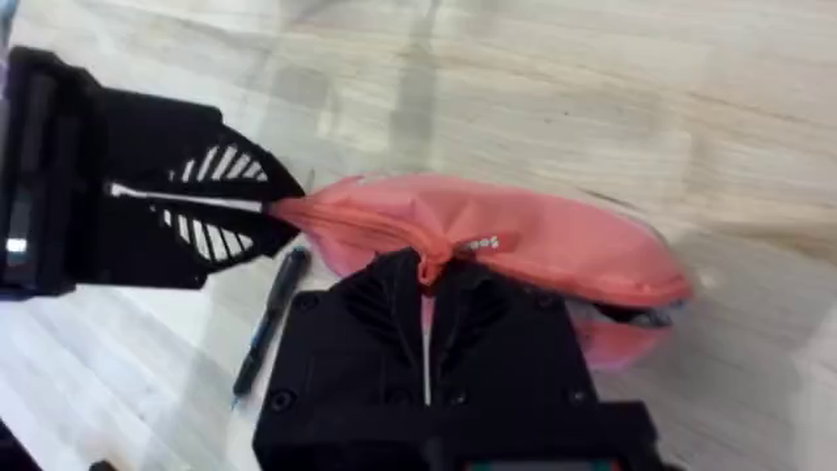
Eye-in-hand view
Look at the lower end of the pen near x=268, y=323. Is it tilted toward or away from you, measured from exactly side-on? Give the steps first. Ends: lower x=233, y=407; upper x=301, y=247
Axis, upper to lower (right, down, forward): (-0.41, 0.90, 0.15)
Result: away from me
